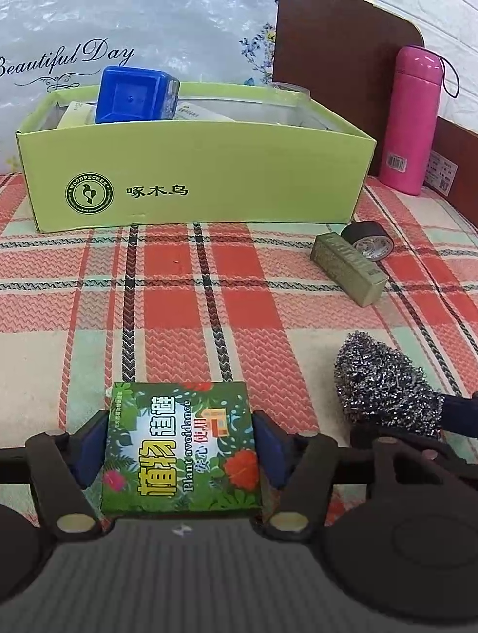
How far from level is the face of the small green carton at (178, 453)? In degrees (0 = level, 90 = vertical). 2°
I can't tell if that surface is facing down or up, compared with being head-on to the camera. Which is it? up
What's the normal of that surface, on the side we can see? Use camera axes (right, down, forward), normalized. x=0.16, y=-0.67, z=-0.72
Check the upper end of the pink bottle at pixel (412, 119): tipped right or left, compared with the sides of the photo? right
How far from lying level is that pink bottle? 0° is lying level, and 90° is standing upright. 83°
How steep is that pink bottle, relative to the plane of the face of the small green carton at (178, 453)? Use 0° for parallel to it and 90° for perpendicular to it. 82°
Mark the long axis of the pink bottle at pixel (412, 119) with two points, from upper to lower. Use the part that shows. (421, 48) and (397, 190)
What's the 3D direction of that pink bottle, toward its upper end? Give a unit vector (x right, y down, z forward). x=0.10, y=-0.76, z=-0.64
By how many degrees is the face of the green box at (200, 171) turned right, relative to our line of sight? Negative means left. 11
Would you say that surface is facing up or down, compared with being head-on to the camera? down
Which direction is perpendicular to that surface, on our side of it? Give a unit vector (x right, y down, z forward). x=0.23, y=0.75, z=-0.62
